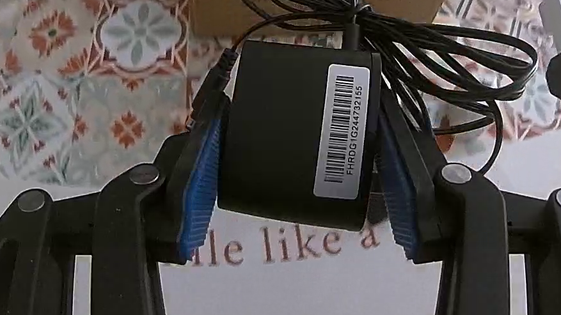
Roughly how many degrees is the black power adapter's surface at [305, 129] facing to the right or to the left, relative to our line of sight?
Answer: Left by 1 degree.
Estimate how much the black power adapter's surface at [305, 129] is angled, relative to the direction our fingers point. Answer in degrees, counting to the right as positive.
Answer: -3
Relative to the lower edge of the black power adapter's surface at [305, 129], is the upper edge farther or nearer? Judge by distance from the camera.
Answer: Farther.
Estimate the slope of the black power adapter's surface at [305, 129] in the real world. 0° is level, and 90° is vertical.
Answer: 20 degrees.
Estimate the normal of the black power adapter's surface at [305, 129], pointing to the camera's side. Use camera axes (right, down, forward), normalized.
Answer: x=-0.07, y=-0.08, z=-0.99
